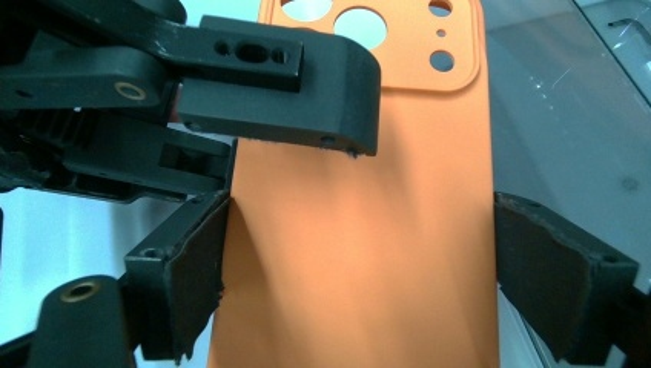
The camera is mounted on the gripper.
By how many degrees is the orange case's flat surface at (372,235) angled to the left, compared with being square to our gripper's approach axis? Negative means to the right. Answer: 2
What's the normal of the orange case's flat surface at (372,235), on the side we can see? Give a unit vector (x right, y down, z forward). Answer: (-0.02, -0.17, -0.99)
